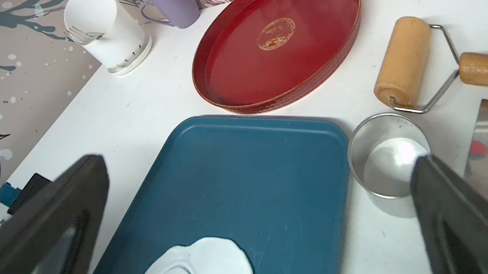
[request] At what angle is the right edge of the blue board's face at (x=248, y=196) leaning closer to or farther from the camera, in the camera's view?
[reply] 32 degrees closer to the camera
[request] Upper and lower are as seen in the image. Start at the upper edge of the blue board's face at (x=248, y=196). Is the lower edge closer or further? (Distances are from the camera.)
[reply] closer
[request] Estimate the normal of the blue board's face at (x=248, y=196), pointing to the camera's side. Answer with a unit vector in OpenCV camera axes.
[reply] (-0.49, -0.54, -0.68)
